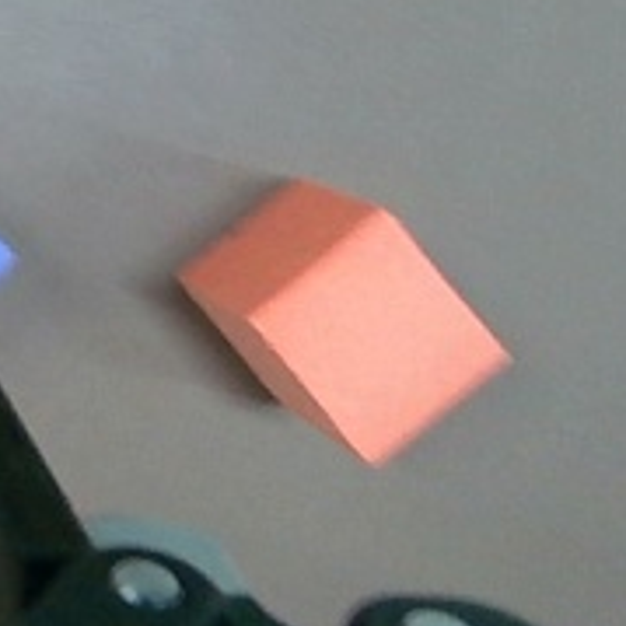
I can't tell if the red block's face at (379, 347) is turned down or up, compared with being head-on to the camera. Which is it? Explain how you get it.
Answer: Normal (right, down, forward): x=0.42, y=0.23, z=-0.88
Result: Down
